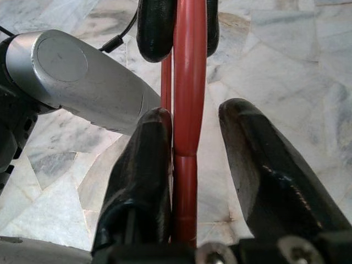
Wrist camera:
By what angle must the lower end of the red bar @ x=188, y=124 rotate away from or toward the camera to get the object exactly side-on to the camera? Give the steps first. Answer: Ends: lower x=184, y=245; upper x=191, y=0
Axis, upper to lower (right, down, forward): x=-0.02, y=0.99, z=0.14
Result: Turn it toward the camera by 8°
